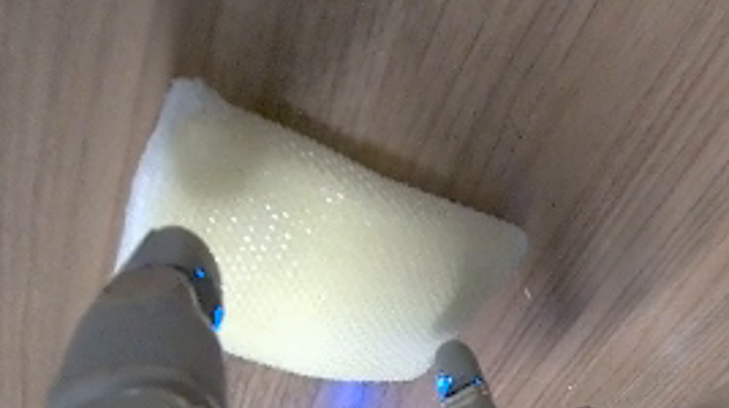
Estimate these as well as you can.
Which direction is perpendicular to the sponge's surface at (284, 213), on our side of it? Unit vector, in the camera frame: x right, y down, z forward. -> x=0.03, y=0.55, z=-0.83
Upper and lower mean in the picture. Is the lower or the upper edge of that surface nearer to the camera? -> Upper
